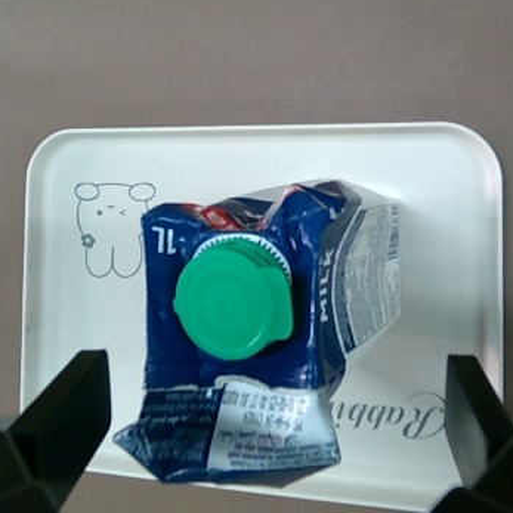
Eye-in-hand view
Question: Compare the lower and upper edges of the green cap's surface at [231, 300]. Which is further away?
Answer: Lower.

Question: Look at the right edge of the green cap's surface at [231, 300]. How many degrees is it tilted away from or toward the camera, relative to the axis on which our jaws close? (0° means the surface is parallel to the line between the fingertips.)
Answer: 13 degrees toward.

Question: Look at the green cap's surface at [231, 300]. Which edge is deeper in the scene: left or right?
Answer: Left.

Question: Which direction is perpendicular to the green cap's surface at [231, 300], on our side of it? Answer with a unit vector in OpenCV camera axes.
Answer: x=-0.32, y=0.14, z=-0.94

